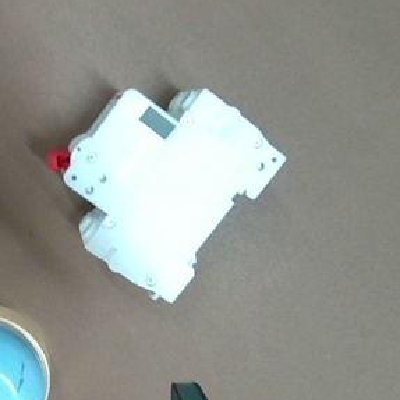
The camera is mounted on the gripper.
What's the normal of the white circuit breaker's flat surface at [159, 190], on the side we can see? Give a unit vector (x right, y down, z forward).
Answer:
[0.27, 0.16, -0.95]
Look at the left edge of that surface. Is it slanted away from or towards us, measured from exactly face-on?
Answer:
towards us
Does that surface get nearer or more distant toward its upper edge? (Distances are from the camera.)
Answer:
nearer
